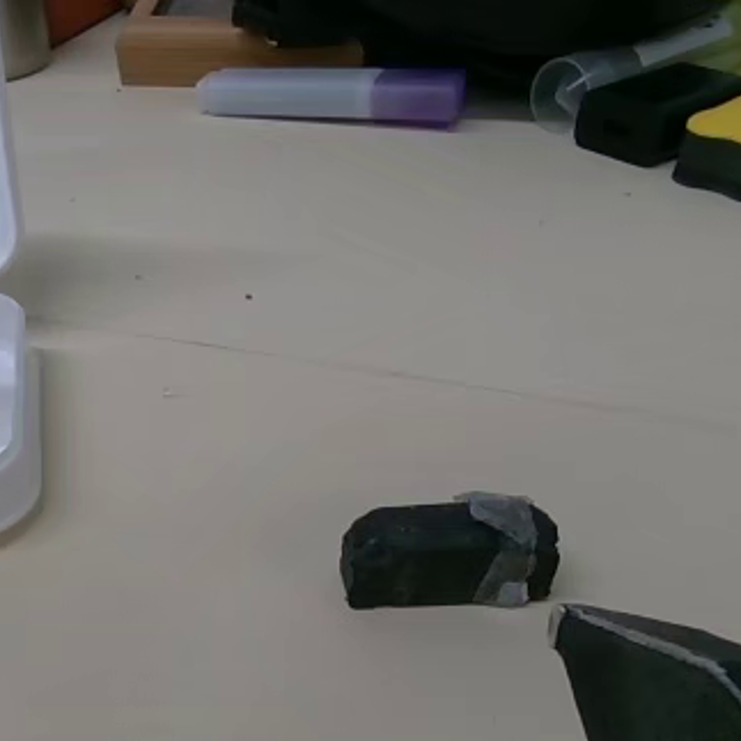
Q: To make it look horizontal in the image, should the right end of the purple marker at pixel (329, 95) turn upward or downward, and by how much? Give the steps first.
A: Ends: right (465, 97); left (198, 94)
Result: turn it up by 1°
